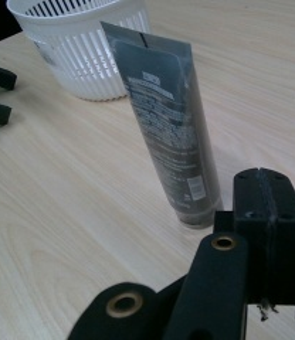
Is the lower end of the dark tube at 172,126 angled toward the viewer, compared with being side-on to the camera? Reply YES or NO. NO
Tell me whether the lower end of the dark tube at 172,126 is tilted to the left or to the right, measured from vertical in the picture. right
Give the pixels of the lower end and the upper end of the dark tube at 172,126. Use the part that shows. 203,227 and 138,12
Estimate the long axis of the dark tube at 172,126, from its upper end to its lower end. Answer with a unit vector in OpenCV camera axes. (0.30, 0.74, 0.60)
